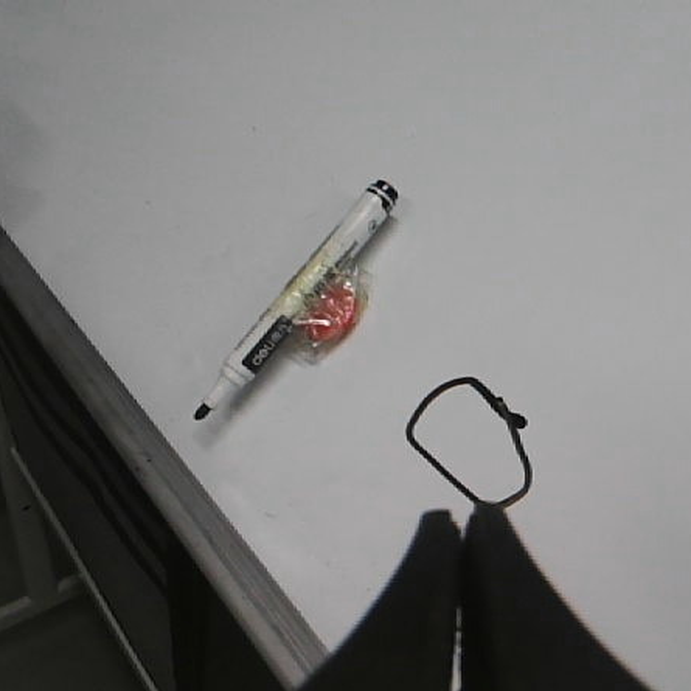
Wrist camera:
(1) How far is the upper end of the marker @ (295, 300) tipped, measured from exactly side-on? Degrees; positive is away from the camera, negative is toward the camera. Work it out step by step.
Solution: Ends: upper (390, 186); lower (196, 419)
Axis, lower to upper (right, down, forward): x=0.61, y=-0.78, z=0.11
Result: 7
